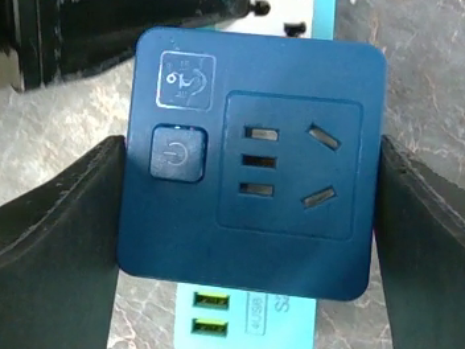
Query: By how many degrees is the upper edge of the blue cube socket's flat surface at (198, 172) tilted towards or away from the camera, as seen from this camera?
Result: 6 degrees towards the camera
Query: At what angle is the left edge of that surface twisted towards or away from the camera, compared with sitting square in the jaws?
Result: 3 degrees away from the camera
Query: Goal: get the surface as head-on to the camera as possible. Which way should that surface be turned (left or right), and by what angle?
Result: turn it 8 degrees right
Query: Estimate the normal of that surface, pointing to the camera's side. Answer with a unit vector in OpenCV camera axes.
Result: x=-0.09, y=0.10, z=-0.99
